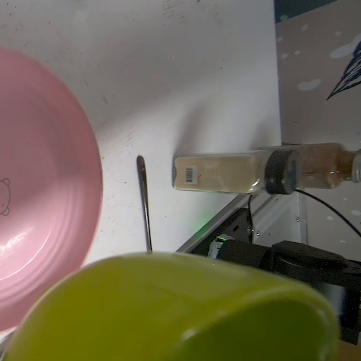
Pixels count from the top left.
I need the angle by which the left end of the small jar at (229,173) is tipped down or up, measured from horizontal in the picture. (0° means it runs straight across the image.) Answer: 2° down
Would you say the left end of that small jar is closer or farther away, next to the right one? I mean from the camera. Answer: farther away
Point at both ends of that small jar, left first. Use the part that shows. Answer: (173,175) and (300,171)
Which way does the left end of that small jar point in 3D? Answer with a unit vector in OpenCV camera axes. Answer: [-0.91, -0.01, 0.42]
